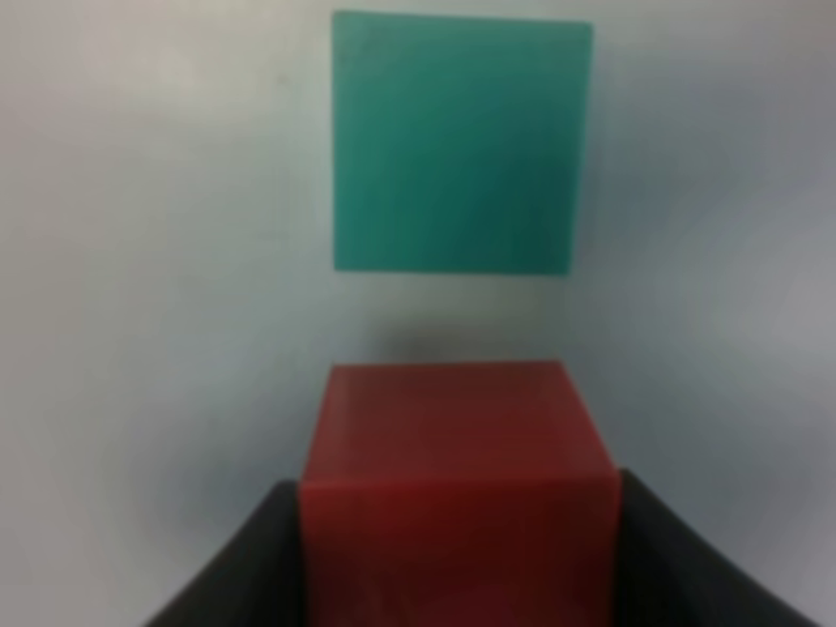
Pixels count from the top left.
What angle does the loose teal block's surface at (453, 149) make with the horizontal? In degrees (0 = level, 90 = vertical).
0°
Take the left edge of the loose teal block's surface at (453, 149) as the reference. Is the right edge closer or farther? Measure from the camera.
farther
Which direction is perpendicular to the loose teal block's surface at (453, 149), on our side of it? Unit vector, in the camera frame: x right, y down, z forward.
(0.11, 0.28, -0.95)
